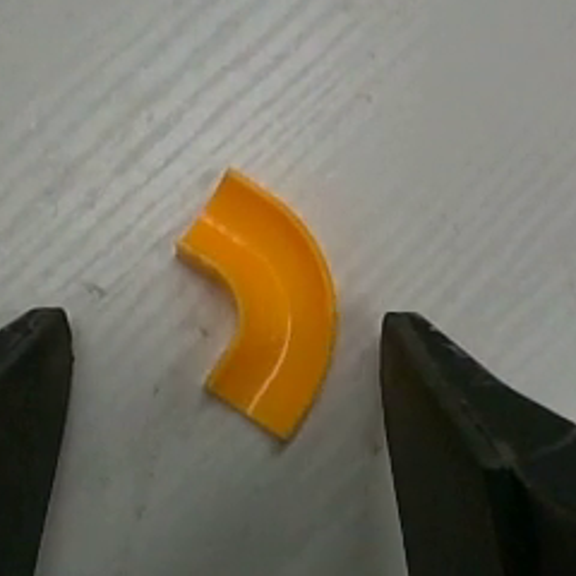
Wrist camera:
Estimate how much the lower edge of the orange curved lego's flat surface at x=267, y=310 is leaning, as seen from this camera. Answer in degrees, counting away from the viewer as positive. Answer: -2
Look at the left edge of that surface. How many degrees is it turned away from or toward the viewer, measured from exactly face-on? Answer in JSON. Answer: {"direction": "toward", "degrees": 2}
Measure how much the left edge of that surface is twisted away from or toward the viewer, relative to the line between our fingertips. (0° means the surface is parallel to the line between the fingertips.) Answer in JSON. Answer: {"direction": "toward", "degrees": 2}
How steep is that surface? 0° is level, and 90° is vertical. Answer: 4 degrees.
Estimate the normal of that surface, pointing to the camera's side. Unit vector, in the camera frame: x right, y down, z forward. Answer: [0.05, -0.06, -1.00]
